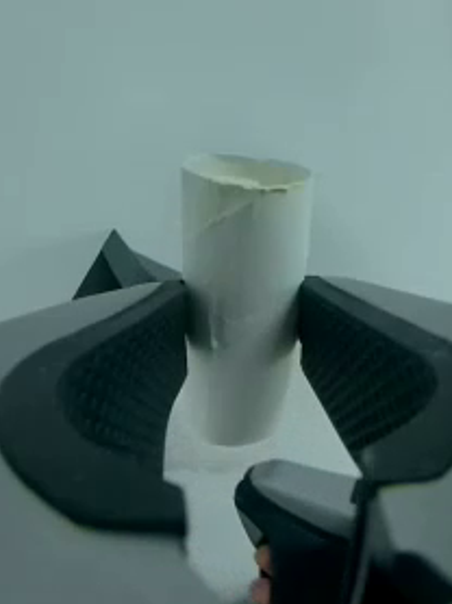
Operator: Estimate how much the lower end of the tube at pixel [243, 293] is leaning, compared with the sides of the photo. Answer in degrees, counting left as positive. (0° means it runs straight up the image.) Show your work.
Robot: Ends: lower [243, 446]; upper [242, 155]
Result: 0
